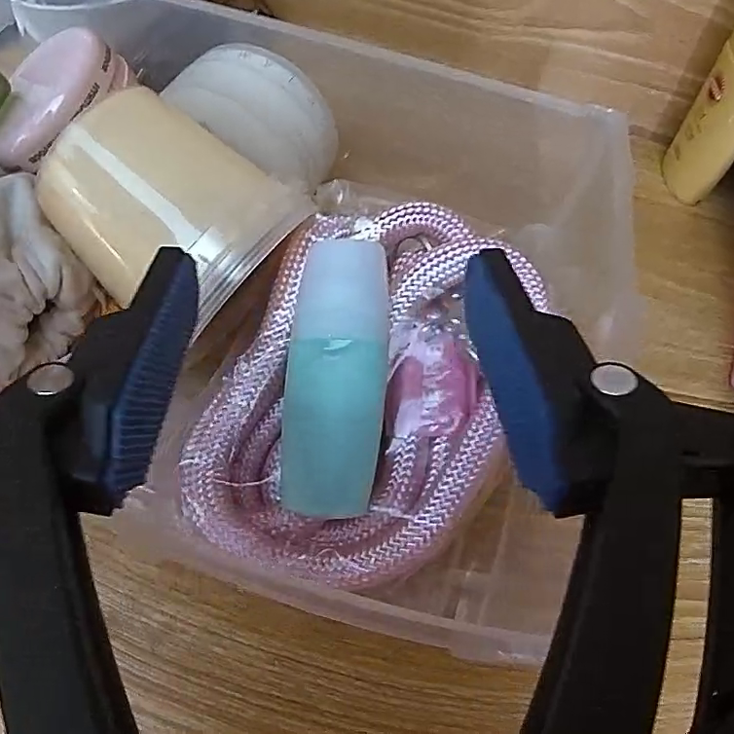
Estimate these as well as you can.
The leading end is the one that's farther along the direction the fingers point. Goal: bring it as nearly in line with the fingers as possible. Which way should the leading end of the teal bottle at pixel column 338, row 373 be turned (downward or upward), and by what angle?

turn it 43° down

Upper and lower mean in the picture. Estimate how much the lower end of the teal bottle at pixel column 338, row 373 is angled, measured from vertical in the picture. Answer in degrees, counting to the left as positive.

3

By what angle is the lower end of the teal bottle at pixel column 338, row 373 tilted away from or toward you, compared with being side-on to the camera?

8° toward

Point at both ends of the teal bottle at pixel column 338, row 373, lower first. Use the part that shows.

column 328, row 519 and column 346, row 225

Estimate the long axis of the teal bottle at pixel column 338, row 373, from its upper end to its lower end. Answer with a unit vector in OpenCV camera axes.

(-0.04, 0.99, -0.14)

